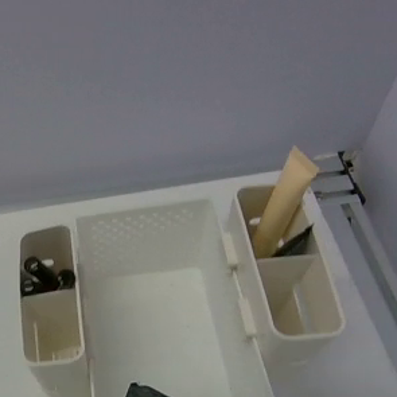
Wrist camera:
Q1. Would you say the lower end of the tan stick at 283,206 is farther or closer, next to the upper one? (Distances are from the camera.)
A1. farther

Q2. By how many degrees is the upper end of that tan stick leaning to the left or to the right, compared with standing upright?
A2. to the right by 4°

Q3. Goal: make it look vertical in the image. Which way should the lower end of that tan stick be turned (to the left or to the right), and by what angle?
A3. turn it to the right by 24°

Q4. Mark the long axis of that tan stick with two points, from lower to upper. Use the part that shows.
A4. 260,258 and 308,149

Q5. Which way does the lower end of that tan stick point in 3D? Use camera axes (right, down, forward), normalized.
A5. (-0.21, 0.84, 0.50)

